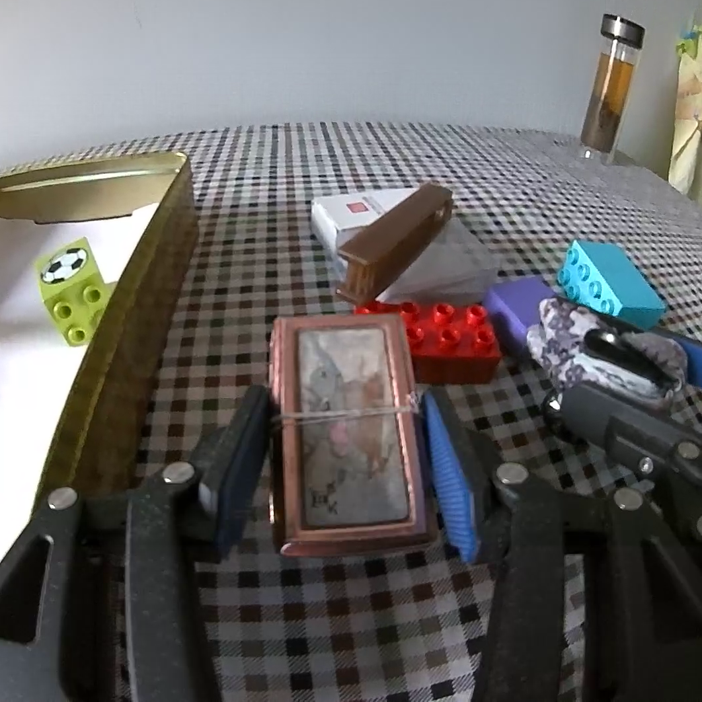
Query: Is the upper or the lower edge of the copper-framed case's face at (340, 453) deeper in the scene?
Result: The upper edge
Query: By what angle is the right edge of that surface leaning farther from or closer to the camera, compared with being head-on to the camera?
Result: Farther from the camera by 4°
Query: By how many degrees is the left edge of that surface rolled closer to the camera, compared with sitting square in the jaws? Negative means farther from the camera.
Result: 4
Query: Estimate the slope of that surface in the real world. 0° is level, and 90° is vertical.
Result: 16°
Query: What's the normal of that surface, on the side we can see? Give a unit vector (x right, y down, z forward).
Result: (0.10, -0.43, -0.90)
